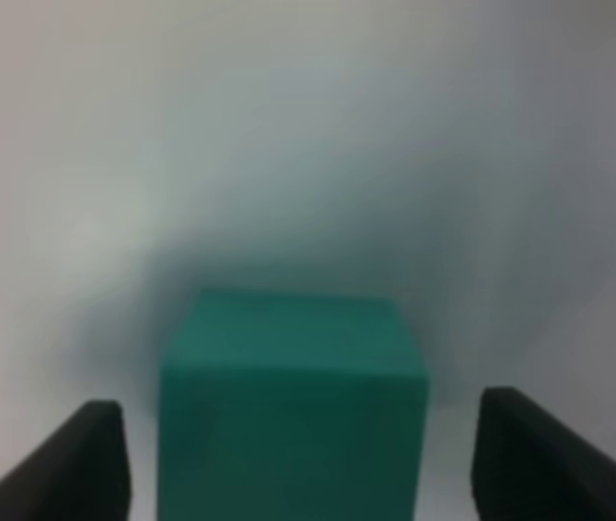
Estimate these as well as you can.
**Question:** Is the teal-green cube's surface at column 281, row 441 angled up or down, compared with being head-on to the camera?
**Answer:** Down.

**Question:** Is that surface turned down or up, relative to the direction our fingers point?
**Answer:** Up.

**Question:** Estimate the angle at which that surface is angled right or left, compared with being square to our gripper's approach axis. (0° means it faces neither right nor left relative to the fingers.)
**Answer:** Left by 1°.

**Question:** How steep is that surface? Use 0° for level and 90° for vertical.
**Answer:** 2°.

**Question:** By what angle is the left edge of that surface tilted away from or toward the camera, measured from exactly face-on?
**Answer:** Toward the camera by 2°.

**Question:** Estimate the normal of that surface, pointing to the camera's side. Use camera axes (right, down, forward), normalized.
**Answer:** (0.07, 0.16, -0.98)

